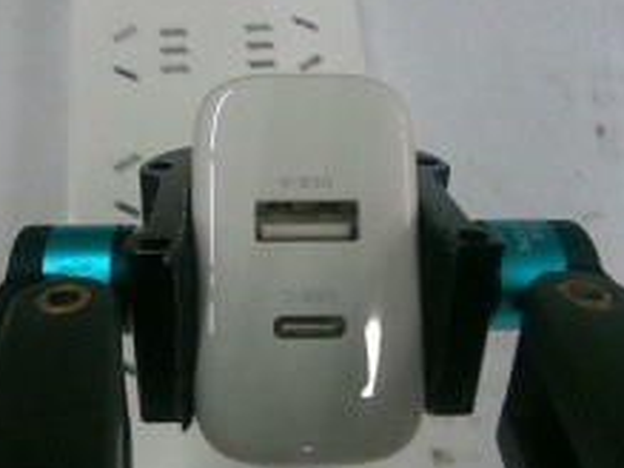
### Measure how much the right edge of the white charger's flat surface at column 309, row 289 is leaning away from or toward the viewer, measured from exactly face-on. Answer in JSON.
{"direction": "away", "degrees": 5}

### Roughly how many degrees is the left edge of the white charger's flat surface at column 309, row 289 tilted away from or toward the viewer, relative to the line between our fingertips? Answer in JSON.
{"direction": "away", "degrees": 1}

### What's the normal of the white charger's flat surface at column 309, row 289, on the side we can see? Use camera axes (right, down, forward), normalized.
x=0.10, y=-0.06, z=-0.99

